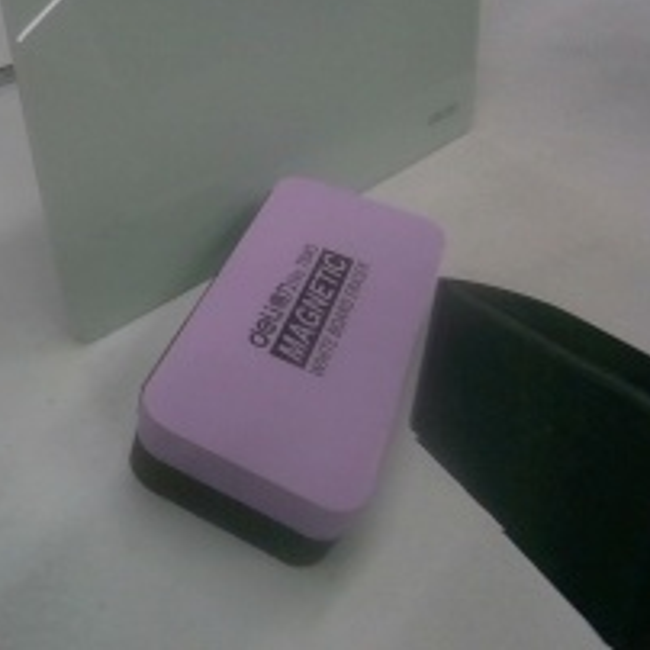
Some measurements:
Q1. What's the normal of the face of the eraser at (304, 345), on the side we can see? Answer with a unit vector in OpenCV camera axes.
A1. x=0.31, y=-0.66, z=-0.68

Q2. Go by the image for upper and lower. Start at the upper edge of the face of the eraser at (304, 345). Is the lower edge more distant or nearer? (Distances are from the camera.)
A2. nearer

